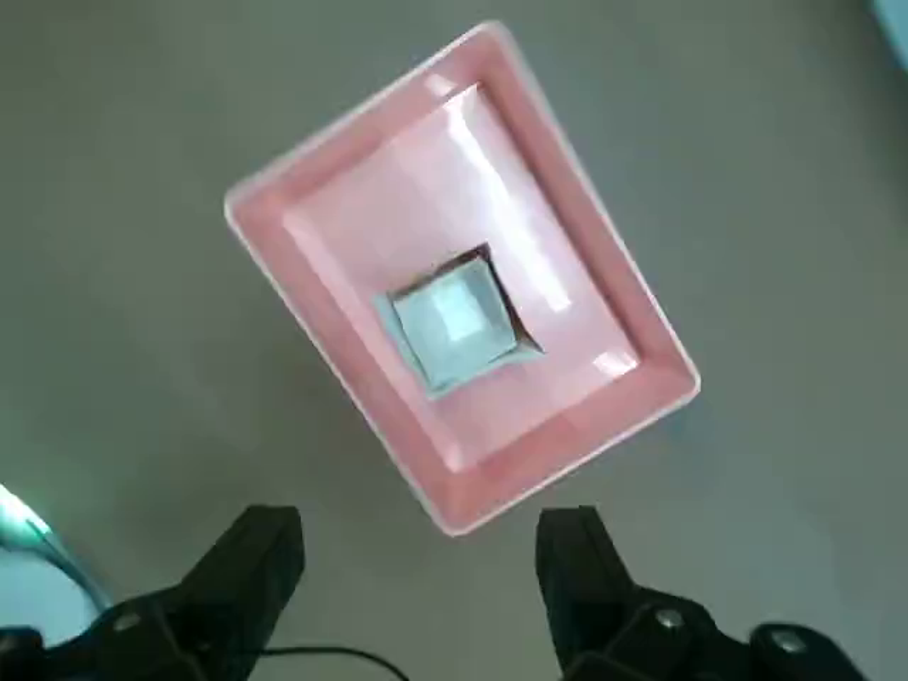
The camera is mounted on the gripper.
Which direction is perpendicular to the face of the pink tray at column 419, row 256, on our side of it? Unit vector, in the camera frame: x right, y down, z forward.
[0.00, 0.17, -0.99]
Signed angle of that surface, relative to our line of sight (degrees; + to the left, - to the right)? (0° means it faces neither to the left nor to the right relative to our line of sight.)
4
